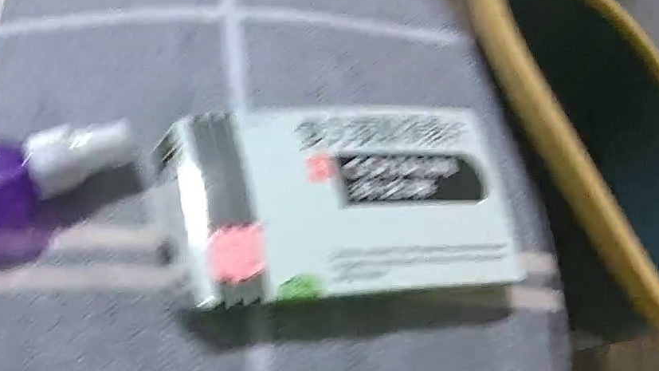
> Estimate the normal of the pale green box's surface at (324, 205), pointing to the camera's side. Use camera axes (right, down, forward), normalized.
(0.24, -0.49, -0.84)
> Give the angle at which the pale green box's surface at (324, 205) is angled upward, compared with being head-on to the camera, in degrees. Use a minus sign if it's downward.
28
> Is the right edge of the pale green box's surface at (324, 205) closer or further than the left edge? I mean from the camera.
Further.
